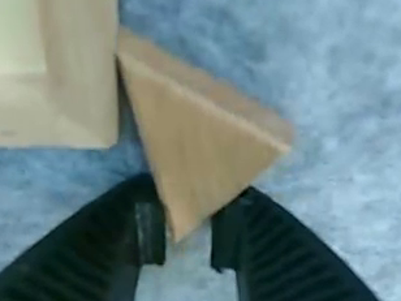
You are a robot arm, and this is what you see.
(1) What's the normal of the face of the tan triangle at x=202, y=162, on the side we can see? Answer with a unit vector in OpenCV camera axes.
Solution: (0.04, 0.72, -0.69)
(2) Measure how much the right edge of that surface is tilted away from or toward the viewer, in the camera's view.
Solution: Away from the viewer by 3 degrees.
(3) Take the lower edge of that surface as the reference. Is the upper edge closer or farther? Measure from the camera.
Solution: Closer.
